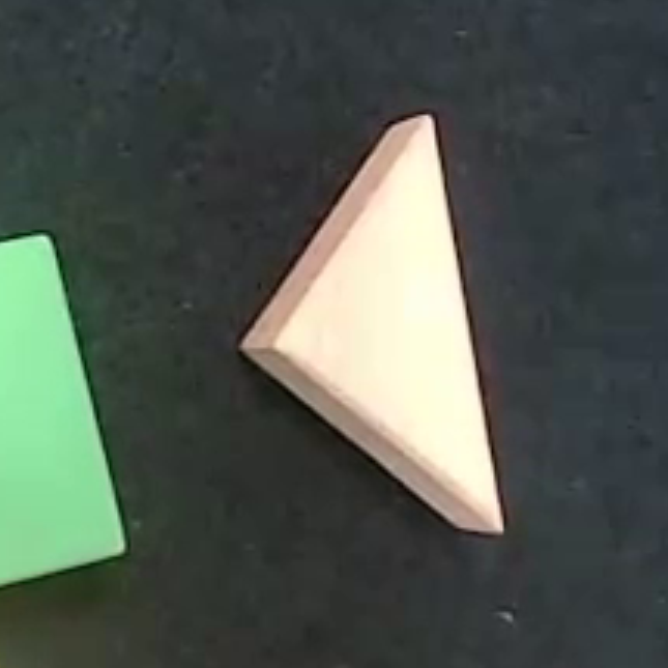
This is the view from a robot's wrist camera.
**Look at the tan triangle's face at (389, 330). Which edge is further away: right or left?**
Right

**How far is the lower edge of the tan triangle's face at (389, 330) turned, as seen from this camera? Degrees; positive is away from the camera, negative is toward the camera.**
-4

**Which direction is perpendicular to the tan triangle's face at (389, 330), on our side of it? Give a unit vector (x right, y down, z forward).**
(0.58, -0.05, -0.82)

